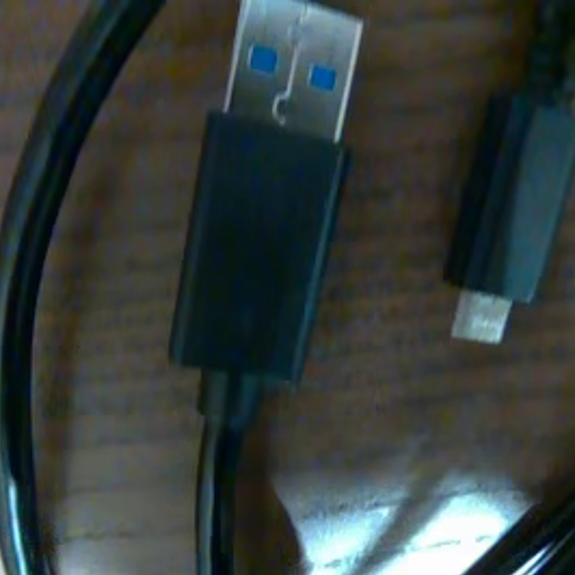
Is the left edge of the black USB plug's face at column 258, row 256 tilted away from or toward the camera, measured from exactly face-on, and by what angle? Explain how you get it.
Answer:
Normal (right, down, forward): x=-0.08, y=0.17, z=-0.98
Result: 7 degrees away from the camera
